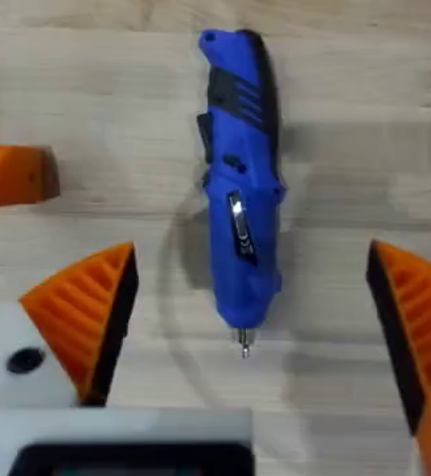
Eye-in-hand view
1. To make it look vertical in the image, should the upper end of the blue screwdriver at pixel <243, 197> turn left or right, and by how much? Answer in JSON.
{"turn": "right", "degrees": 1}
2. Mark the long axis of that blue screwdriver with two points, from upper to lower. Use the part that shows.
<241, 28> and <245, 357>
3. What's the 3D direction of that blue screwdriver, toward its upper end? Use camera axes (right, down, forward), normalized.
[-0.02, -1.00, -0.06]
